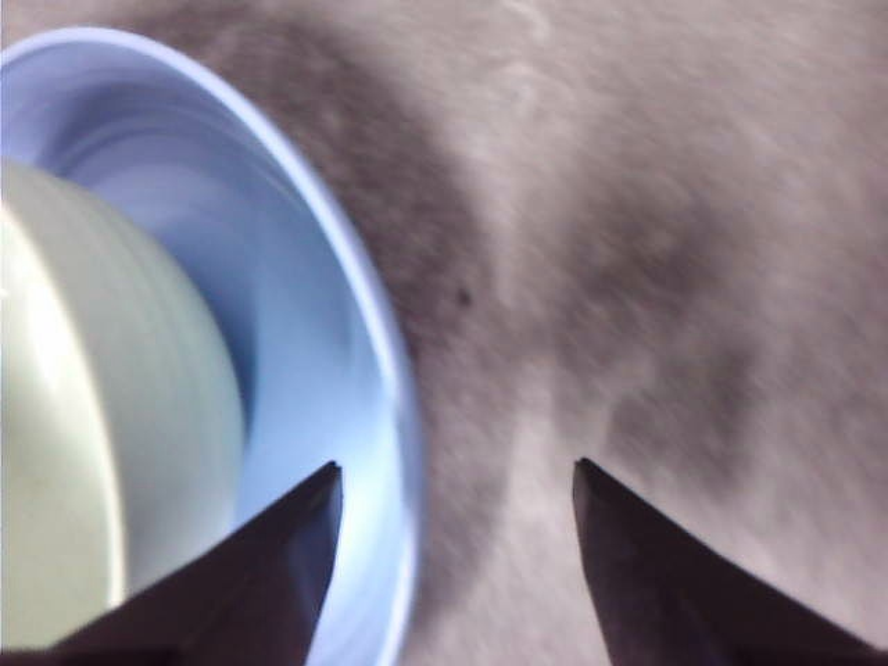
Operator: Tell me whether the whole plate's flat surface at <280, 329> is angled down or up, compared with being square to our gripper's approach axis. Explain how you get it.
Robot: Normal (right, down, forward): (-0.46, 0.11, -0.88)
Fingers: (0.01, -0.36, 0.93)
Result: Up
